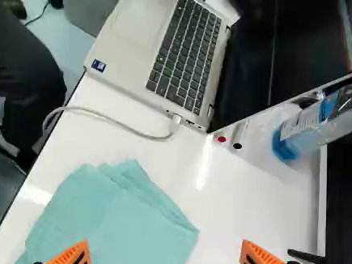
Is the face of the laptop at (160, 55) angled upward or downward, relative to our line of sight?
Up
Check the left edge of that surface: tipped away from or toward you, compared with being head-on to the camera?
Toward
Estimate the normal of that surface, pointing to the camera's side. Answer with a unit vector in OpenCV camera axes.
(0.41, -0.48, -0.77)
